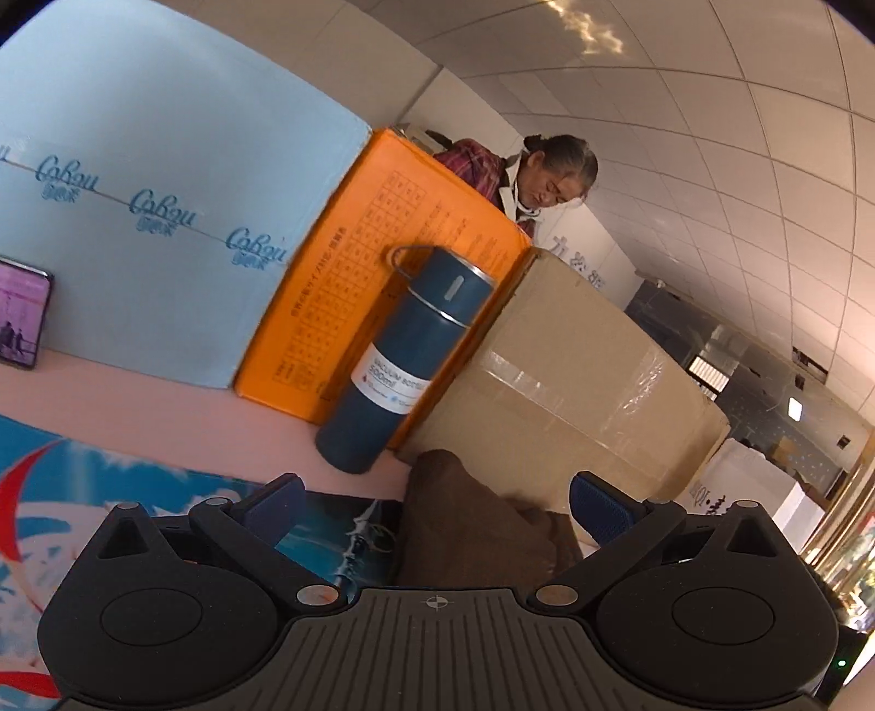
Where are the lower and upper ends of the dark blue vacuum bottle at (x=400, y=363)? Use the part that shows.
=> (x=332, y=465) and (x=471, y=263)
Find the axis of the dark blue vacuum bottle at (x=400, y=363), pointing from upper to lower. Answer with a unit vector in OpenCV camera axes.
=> x=-0.57, y=0.80, z=0.21
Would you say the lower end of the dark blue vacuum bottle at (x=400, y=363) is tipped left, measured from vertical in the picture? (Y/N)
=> Y
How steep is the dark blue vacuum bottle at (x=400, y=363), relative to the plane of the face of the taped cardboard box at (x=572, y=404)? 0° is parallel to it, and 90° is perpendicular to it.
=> 2 degrees.
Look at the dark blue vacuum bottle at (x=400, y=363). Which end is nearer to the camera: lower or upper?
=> The upper end.
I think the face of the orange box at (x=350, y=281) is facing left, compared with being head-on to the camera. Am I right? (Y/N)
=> N
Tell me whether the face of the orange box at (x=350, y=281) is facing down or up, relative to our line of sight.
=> Down.
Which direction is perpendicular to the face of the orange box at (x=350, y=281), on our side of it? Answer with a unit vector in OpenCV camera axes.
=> x=0.38, y=0.43, z=-0.82
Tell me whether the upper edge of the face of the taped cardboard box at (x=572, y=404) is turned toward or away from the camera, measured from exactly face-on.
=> Toward the camera.
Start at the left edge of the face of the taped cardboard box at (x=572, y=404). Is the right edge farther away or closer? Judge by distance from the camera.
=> Farther away.
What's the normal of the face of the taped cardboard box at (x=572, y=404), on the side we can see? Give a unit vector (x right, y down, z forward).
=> x=0.13, y=0.29, z=-0.95
